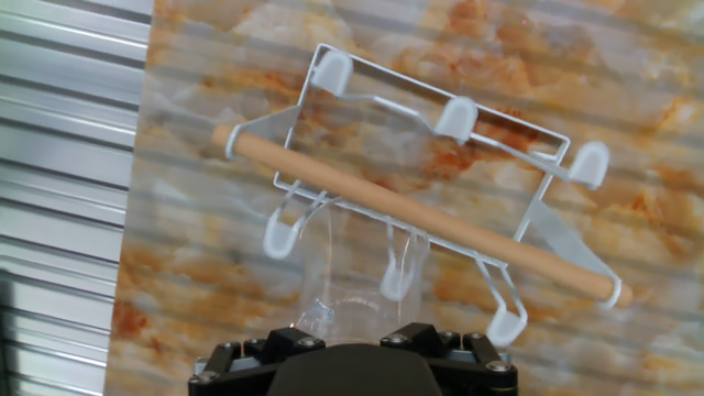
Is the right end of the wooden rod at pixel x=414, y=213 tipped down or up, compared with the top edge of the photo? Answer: down
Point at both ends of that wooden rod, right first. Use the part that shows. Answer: x=612, y=291 and x=234, y=142
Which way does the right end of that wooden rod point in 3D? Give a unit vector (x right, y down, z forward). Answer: [0.93, 0.37, 0.00]
